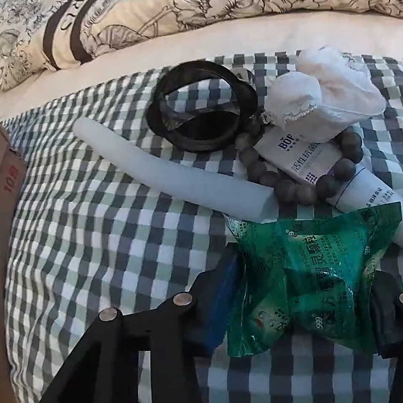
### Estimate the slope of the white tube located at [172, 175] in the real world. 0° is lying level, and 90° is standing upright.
1°.

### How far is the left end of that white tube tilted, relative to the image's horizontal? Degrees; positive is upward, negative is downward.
24

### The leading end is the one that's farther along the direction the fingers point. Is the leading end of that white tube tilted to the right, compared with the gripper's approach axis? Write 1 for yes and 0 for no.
0

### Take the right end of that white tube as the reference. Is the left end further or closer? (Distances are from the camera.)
Further.

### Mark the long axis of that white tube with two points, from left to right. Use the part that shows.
[72, 129] and [276, 218]

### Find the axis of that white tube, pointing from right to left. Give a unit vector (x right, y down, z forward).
(-0.79, -0.34, 0.51)

